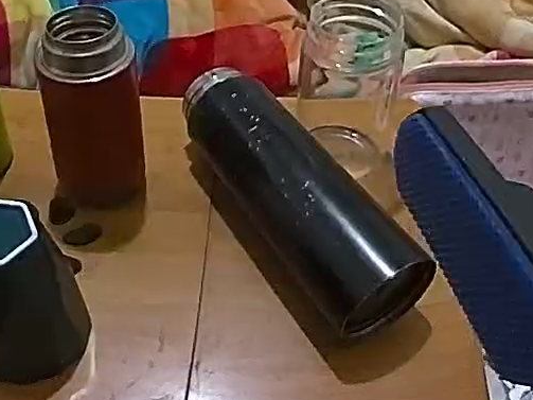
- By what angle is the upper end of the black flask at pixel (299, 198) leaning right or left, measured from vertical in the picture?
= 37° left.
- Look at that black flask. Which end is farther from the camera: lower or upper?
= Upper.
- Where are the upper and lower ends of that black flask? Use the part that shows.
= (205, 72) and (393, 322)
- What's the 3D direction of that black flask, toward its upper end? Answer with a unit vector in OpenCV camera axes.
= [-0.47, -0.68, 0.57]
